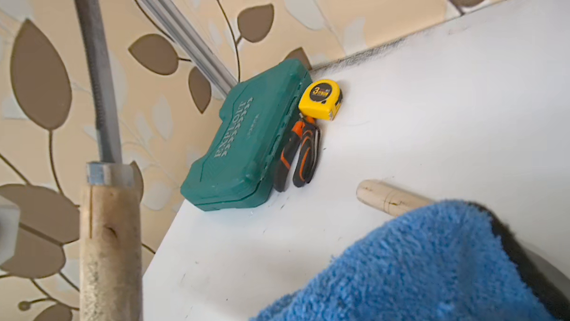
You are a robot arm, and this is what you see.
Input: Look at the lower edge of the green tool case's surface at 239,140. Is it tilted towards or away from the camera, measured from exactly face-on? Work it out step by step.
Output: Normal (right, down, forward): (-0.60, -0.62, -0.51)
Result: towards the camera
